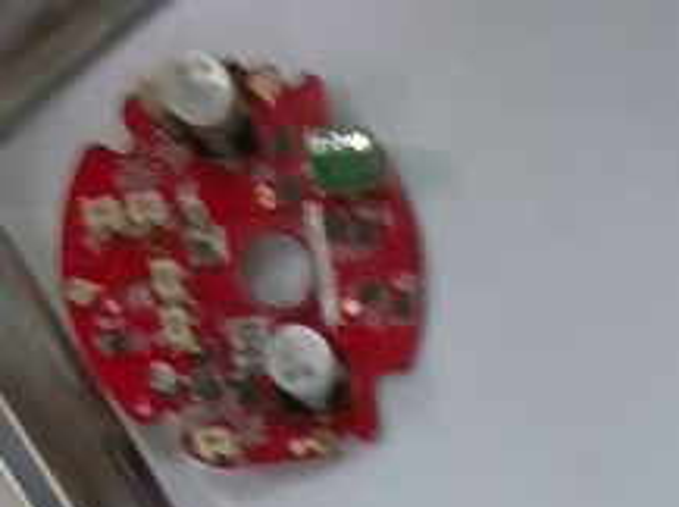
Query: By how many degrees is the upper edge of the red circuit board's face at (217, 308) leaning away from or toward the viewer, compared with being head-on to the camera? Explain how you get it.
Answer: Normal (right, down, forward): (-0.22, -0.34, -0.92)
Result: away from the viewer by 18°
